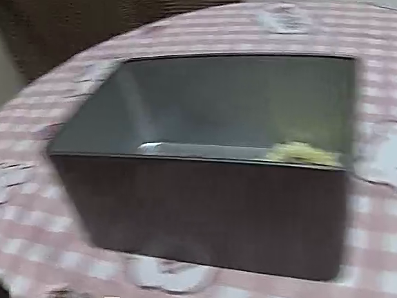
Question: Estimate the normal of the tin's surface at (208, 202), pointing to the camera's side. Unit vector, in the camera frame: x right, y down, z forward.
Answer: x=-0.32, y=0.61, z=-0.72

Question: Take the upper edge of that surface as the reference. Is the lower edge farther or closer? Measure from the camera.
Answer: farther

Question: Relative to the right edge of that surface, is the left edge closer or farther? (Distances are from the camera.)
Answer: farther

